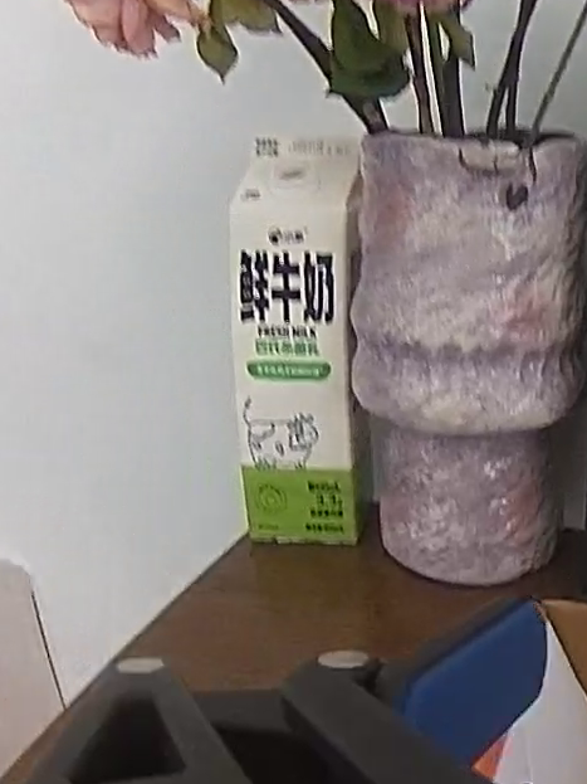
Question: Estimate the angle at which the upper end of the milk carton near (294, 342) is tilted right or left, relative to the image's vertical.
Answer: Left by 3 deg

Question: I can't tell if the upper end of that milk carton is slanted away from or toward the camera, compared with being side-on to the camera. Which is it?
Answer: Toward the camera

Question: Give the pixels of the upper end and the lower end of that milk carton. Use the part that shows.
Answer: (290, 138) and (314, 546)

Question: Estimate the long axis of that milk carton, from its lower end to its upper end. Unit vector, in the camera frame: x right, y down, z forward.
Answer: x=-0.08, y=-0.96, z=-0.27

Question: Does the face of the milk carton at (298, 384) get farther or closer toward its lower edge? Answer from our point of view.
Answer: Farther

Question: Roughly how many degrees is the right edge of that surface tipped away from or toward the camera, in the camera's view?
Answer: Toward the camera by 14 deg

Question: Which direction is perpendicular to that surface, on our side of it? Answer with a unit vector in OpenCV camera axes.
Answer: x=-0.24, y=0.29, z=-0.93

